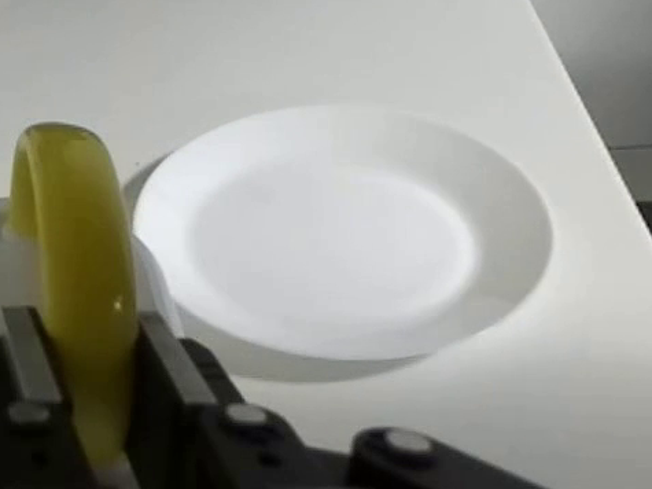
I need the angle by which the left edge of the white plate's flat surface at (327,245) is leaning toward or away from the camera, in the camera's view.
7 deg toward the camera

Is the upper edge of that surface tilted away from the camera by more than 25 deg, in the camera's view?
Yes

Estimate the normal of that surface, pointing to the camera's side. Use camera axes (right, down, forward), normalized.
[0.08, -0.73, -0.68]

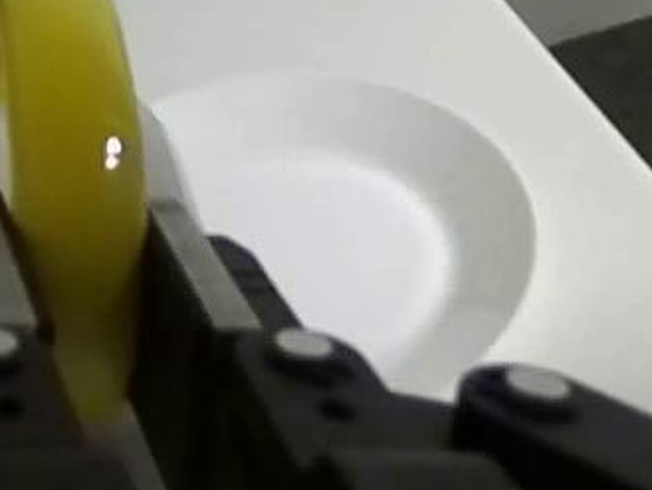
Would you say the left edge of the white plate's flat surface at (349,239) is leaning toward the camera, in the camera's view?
No

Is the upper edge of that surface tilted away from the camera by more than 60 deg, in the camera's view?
No

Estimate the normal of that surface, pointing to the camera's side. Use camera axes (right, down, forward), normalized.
[-0.11, -0.68, -0.72]

